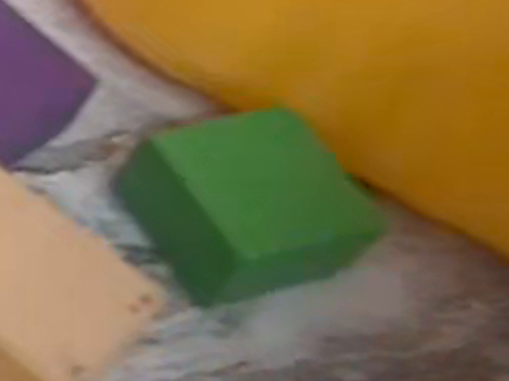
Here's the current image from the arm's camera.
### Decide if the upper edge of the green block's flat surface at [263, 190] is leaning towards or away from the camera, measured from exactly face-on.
Away

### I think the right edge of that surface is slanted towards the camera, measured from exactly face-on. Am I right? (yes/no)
No

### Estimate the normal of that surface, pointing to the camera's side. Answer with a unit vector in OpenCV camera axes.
x=0.47, y=-0.60, z=-0.65

